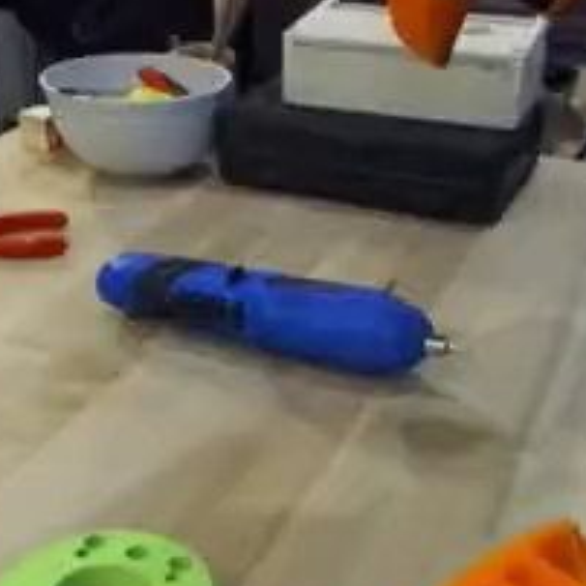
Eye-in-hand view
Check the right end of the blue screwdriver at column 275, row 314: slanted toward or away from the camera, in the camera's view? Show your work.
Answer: Ends: right column 447, row 354; left column 99, row 272
Axis, left to right (right, down, forward): [0.88, 0.19, -0.44]
Result: Toward
